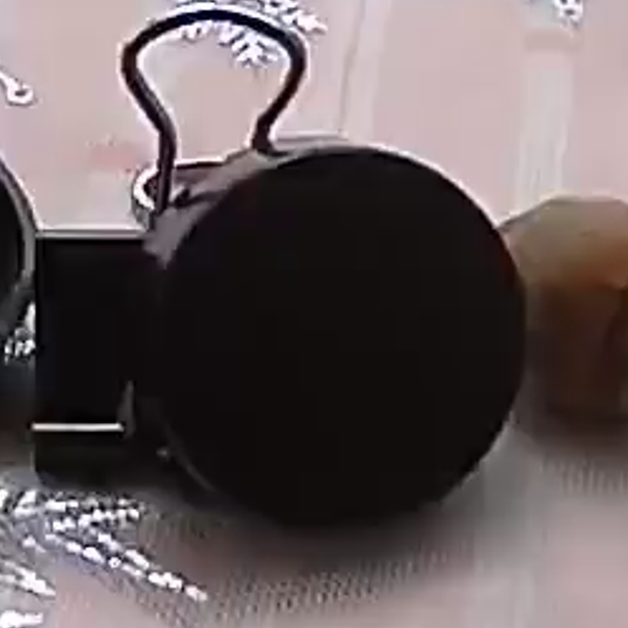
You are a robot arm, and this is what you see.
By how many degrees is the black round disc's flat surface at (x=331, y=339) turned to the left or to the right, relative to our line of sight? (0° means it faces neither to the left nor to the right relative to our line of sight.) 10 deg to the right
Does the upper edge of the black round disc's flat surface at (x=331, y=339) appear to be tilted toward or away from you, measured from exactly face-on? Toward me
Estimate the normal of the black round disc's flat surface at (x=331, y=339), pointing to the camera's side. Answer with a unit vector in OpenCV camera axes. x=0.16, y=0.25, z=-0.95
